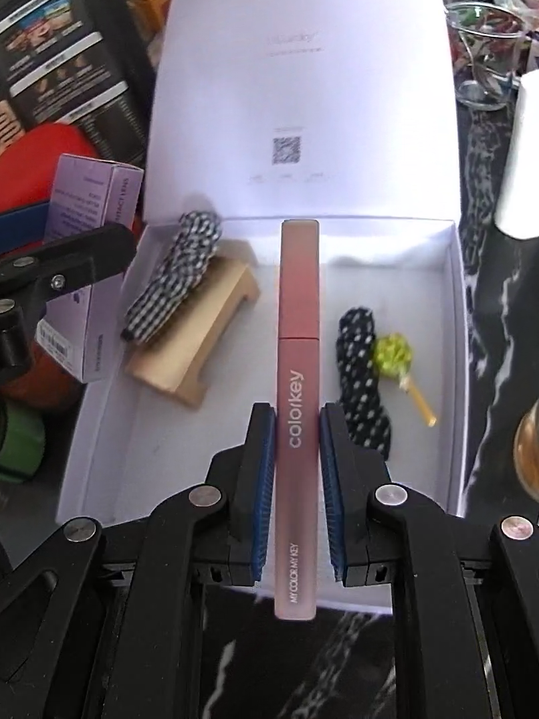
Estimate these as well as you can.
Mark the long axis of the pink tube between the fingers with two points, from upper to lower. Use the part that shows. column 301, row 220 and column 294, row 621
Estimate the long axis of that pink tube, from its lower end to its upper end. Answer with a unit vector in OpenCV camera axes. [0.04, -0.97, 0.22]
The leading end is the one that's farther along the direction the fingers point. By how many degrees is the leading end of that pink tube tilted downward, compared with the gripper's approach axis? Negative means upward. -55
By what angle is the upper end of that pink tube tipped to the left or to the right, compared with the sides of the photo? Right by 1 degree.
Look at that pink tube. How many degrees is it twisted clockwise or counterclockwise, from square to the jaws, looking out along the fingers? CW by 1 degree.
